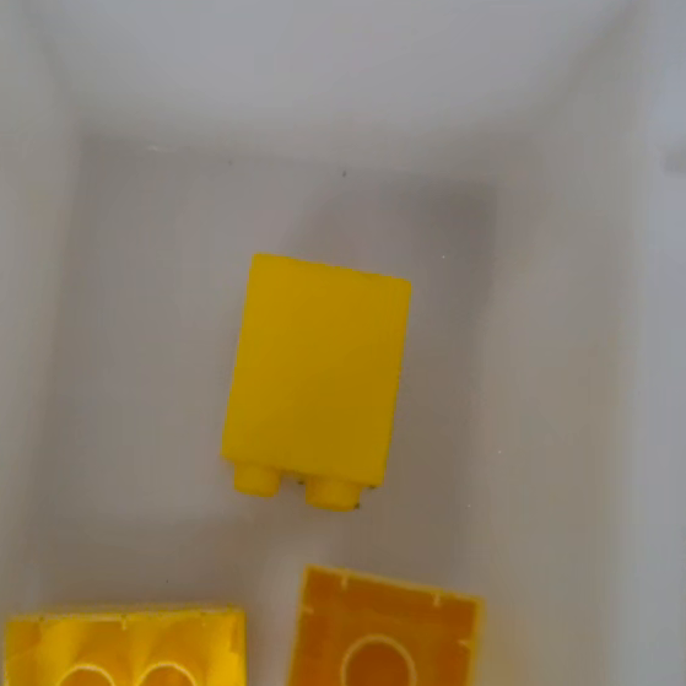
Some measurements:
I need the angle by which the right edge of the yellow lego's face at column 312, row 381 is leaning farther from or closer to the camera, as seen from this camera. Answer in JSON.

{"direction": "farther", "degrees": 5}

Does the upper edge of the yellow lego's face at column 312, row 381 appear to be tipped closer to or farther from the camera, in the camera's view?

Farther.

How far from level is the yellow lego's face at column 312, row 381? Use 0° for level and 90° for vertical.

1°.

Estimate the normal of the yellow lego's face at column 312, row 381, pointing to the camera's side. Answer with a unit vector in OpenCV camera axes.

x=0.12, y=-0.19, z=-0.97

